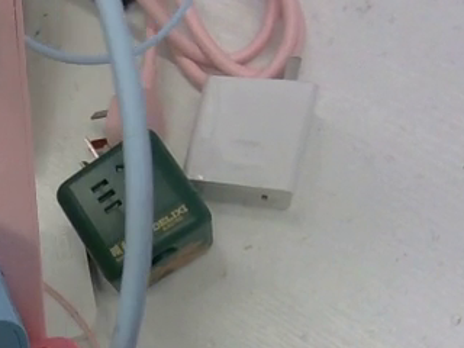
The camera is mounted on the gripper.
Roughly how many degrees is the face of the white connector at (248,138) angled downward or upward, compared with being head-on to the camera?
24° up

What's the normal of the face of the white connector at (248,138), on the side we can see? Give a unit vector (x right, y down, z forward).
x=0.03, y=-0.35, z=-0.94

